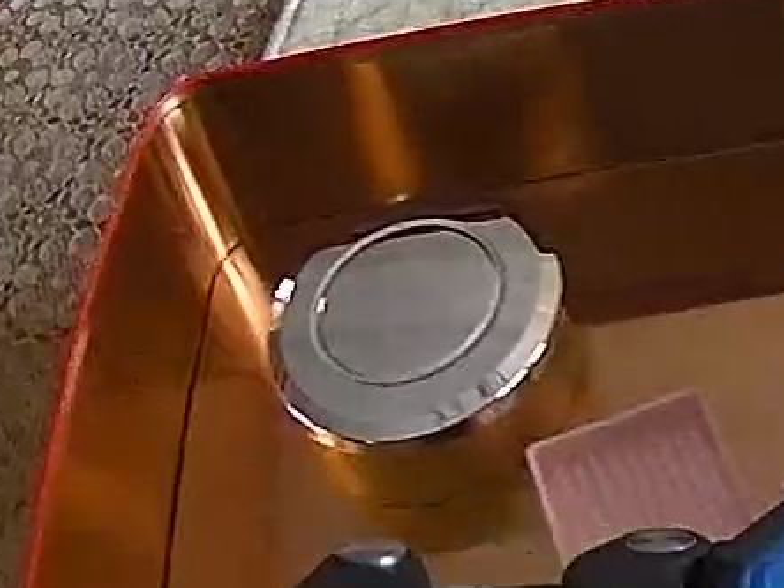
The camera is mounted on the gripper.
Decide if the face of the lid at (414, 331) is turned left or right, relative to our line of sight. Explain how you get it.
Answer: Normal (right, down, forward): x=-0.31, y=-0.66, z=-0.69
Result: Left.
